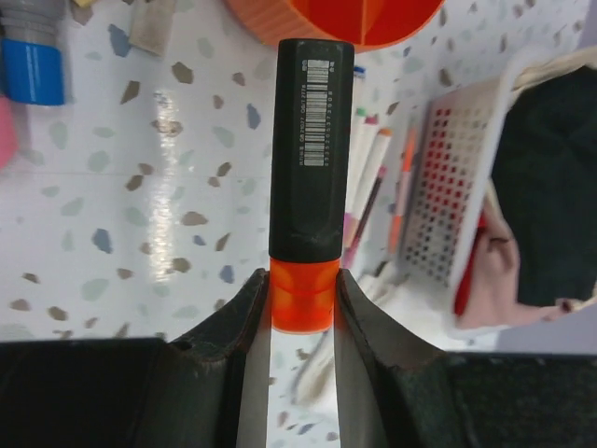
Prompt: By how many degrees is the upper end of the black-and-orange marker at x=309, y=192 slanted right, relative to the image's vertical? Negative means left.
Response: 3

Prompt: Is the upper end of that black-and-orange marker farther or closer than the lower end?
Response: Closer

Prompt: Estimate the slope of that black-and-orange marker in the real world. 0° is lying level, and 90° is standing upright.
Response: 0°

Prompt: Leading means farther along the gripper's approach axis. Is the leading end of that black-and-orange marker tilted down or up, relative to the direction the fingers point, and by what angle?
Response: 57° up

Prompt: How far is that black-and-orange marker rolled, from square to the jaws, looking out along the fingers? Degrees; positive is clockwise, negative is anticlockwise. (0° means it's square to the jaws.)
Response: 4

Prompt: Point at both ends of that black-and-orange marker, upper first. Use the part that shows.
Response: x=318, y=40 and x=300, y=333

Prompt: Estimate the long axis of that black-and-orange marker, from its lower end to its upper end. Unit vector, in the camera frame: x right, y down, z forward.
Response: x=0.05, y=-0.96, z=-0.29

